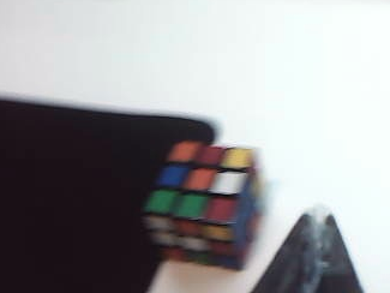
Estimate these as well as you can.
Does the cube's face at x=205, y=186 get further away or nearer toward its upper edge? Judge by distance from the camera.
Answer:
Further away.
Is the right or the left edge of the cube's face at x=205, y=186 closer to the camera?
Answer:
The right edge.
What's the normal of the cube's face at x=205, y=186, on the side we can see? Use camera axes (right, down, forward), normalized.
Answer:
(-0.22, -0.61, -0.76)
